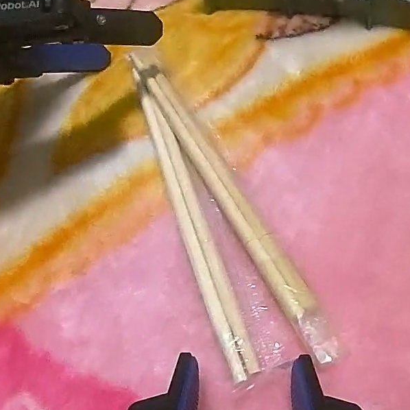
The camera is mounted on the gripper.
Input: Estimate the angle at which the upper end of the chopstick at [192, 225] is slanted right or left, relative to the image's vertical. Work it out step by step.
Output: Ends: upper [140, 70]; lower [249, 379]
Result: left by 19 degrees
